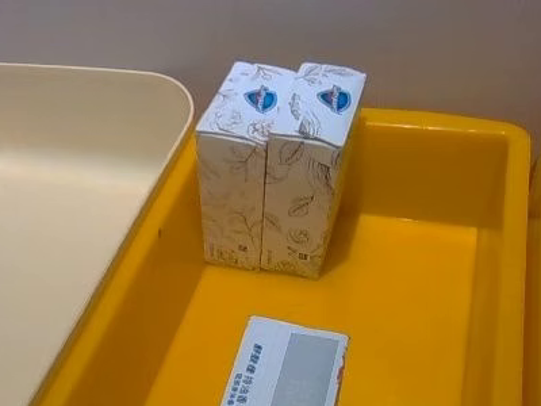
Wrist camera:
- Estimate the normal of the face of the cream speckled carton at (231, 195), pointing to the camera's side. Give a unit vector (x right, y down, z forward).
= [-0.24, 0.68, -0.69]
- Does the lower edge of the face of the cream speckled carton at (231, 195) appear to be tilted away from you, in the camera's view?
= Yes.
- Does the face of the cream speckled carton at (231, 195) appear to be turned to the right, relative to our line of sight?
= No.
